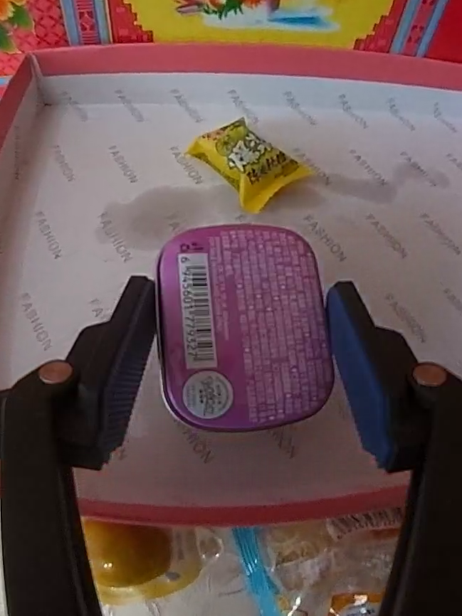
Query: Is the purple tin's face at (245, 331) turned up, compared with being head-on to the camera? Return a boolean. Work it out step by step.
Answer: Normal (right, down, forward): [0.04, -0.24, -0.97]
Result: True
